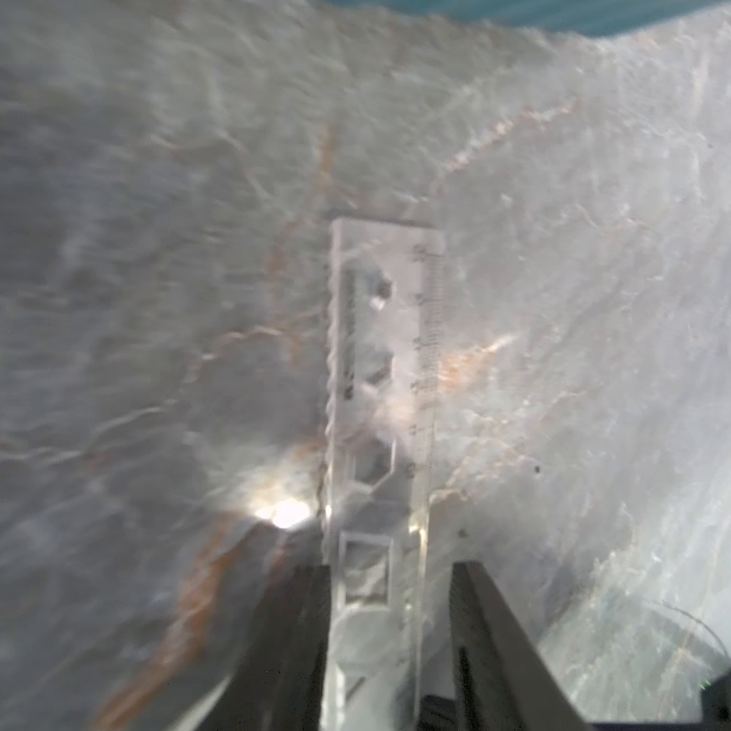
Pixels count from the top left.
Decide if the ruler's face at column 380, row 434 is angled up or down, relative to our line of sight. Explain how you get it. Normal (right, down, forward): [0.54, 0.17, -0.82]
Result: down
